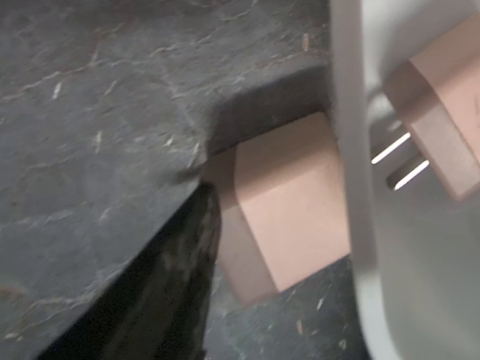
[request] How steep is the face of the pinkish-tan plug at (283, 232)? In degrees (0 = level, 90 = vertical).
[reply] 2 degrees.
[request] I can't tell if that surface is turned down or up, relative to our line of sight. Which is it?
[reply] Down.
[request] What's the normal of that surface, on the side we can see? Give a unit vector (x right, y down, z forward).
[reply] x=-0.08, y=0.55, z=-0.83
